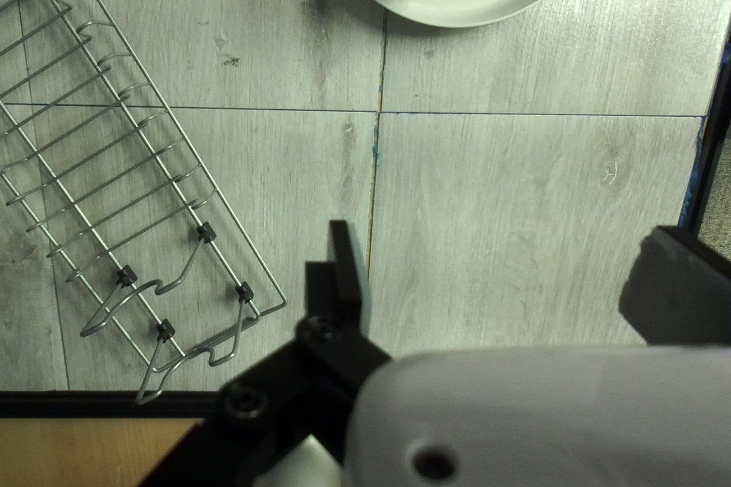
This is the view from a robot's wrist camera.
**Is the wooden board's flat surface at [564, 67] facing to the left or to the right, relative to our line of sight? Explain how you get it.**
Normal (right, down, forward): (0.17, 0.31, -0.94)
Result: To the right

